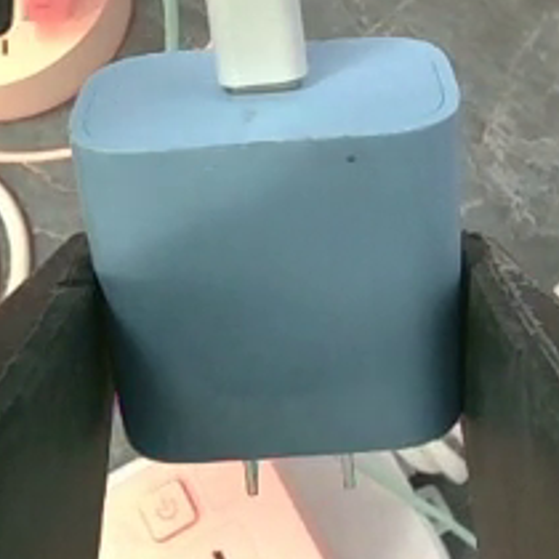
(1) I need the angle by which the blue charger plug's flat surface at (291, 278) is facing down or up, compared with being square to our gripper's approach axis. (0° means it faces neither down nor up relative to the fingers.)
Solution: 26° up
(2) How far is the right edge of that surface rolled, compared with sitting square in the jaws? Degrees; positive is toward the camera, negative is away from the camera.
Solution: 1
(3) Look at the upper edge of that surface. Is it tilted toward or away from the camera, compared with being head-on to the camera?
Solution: toward
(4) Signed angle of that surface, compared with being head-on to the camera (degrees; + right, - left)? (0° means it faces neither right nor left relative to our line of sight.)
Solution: -2
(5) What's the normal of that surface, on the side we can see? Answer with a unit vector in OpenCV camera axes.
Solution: x=-0.04, y=0.53, z=-0.85
